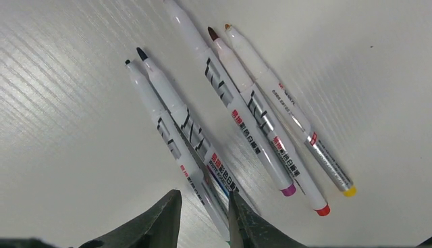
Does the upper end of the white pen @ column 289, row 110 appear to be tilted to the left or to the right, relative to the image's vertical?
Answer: left
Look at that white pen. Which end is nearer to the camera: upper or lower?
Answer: the upper end
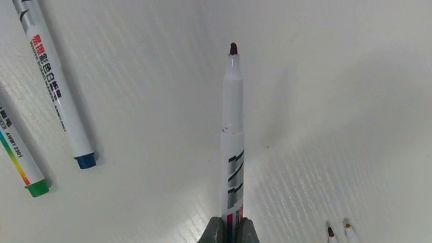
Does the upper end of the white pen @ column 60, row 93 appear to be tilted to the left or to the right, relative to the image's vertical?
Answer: left
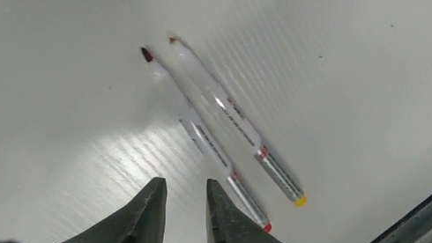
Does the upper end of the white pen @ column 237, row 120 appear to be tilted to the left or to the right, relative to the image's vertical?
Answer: left
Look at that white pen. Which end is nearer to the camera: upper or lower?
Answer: the upper end
